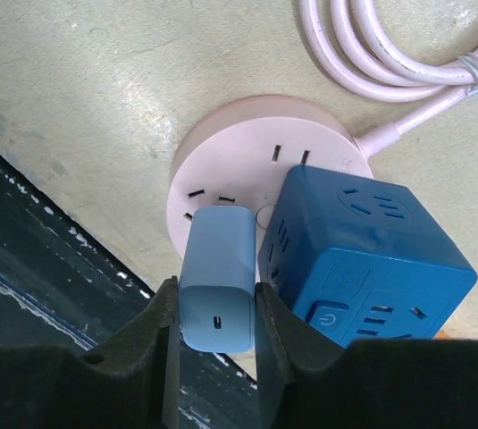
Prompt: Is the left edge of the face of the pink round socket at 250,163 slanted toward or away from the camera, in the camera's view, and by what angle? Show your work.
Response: Normal (right, down, forward): x=0.03, y=0.53, z=-0.85
Result: 4 degrees toward

